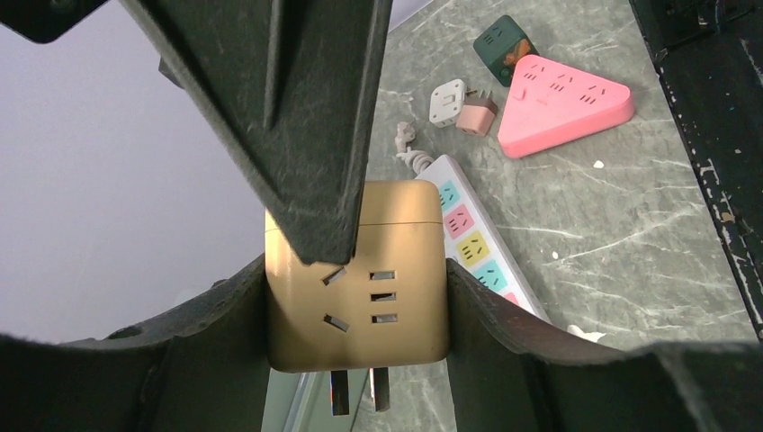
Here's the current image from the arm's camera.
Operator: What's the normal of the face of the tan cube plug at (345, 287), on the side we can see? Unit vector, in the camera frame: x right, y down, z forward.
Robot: [0.09, -0.07, -0.99]
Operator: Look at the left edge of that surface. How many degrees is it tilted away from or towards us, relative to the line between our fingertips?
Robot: 5 degrees towards us
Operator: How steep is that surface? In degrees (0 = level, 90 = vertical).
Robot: 51 degrees
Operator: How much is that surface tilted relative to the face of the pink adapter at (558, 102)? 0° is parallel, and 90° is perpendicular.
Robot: 47 degrees
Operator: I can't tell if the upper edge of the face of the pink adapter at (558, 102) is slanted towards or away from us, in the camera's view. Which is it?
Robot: away from us
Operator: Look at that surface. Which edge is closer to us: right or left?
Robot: the right edge
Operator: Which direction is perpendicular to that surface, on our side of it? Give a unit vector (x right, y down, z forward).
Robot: [-0.54, -0.45, -0.71]
